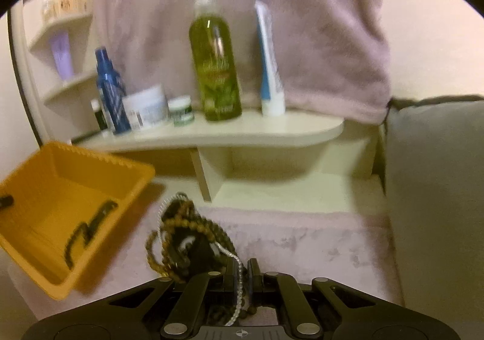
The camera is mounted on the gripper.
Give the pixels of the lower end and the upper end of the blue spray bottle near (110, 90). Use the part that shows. (124, 132) and (99, 47)
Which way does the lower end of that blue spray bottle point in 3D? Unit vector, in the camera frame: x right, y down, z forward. (0.19, 0.90, 0.40)
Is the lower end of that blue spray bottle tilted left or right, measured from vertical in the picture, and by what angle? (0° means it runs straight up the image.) right by 16 deg
